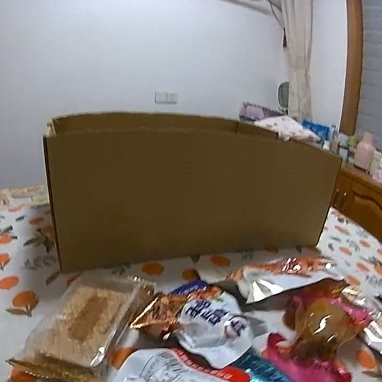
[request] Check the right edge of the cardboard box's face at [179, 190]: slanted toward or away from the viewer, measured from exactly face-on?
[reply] away
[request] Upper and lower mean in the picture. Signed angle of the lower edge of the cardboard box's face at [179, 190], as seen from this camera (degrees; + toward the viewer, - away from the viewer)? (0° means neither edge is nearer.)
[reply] -23
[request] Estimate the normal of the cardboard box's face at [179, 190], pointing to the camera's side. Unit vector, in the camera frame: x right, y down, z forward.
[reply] x=0.40, y=0.36, z=-0.84
